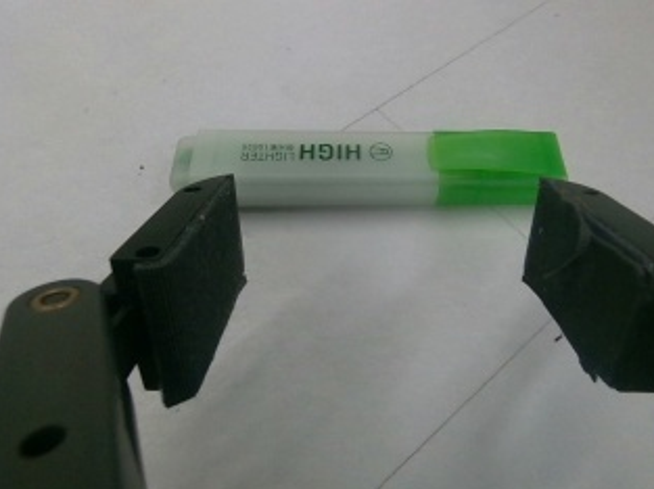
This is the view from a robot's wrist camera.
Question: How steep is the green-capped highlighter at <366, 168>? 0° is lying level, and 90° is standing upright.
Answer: 0°

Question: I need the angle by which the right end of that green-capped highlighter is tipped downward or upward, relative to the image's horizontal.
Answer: 1° down

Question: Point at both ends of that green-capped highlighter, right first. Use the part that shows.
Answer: <565, 173> and <171, 165>

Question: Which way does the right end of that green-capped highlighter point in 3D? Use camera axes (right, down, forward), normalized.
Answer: (1.00, 0.02, -0.07)

